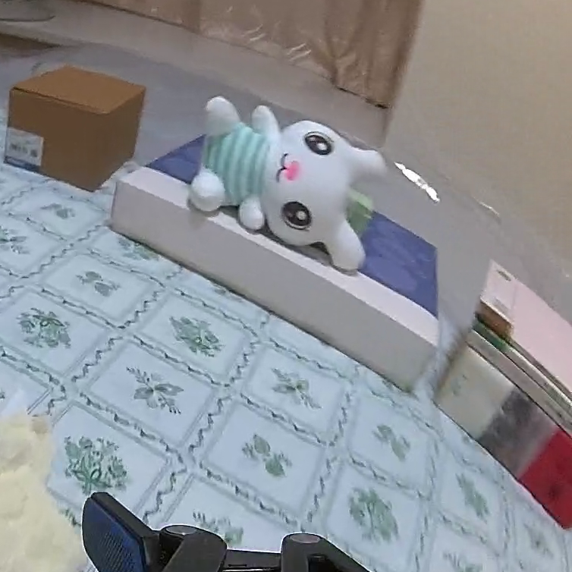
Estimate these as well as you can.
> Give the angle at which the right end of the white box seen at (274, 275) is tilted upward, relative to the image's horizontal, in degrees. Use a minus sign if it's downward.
-28
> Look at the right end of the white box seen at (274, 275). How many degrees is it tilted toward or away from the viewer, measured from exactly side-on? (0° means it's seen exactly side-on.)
toward the viewer by 5 degrees
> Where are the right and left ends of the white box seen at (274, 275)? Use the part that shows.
(429, 364) and (111, 198)
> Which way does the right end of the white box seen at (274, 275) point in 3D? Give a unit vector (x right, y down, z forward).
x=0.90, y=0.44, z=-0.05
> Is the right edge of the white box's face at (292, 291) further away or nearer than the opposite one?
nearer
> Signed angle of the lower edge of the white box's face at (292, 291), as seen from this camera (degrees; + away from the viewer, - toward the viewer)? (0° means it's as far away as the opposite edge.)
17
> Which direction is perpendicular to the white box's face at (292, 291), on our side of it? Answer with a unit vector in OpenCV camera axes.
x=-0.19, y=0.28, z=-0.94
